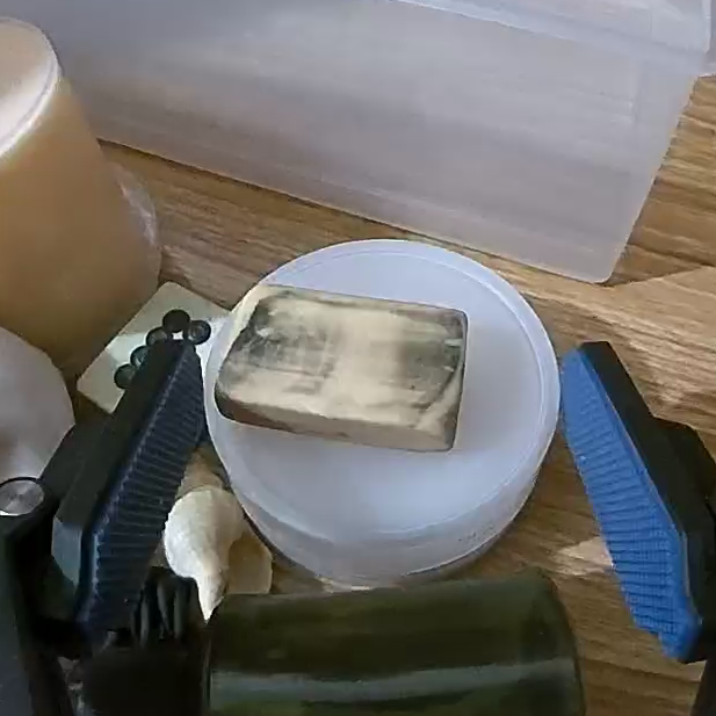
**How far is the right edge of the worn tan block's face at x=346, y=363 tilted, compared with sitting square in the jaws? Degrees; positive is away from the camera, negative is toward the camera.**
-4

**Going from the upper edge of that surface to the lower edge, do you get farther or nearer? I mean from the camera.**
Nearer

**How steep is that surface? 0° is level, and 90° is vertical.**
4 degrees

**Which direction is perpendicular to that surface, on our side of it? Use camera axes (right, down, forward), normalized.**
x=-0.08, y=-0.54, z=-0.84

